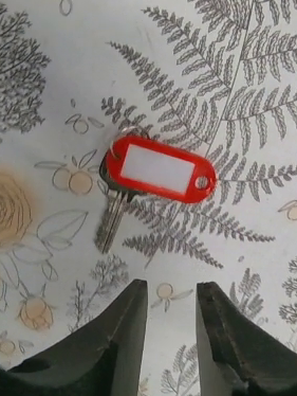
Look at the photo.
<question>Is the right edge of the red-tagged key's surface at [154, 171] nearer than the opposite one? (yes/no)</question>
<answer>No</answer>
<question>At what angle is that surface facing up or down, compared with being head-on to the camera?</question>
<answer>9° down</answer>
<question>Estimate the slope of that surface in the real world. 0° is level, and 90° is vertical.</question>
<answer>10°</answer>
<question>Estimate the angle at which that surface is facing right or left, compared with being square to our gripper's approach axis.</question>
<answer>15° right</answer>
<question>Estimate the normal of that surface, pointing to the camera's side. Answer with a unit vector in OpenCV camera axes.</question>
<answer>x=0.16, y=0.22, z=-0.96</answer>
